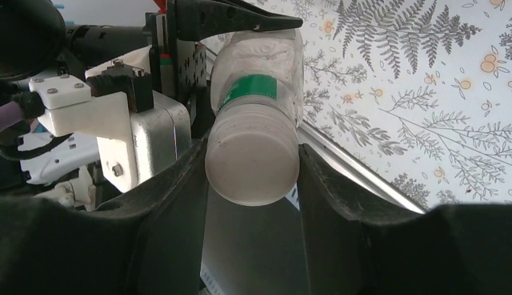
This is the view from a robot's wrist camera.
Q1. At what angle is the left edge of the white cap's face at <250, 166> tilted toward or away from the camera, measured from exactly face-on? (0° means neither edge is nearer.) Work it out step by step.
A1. Normal (right, down, forward): [0.00, 0.42, -0.91]
Result: 1 degree away from the camera

